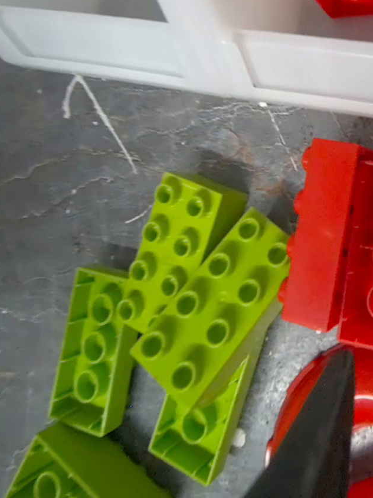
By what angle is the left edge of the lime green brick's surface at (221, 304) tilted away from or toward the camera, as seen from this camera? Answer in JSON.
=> {"direction": "away", "degrees": 24}
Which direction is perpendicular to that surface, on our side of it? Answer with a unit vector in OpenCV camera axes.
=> x=-0.46, y=-0.20, z=-0.86
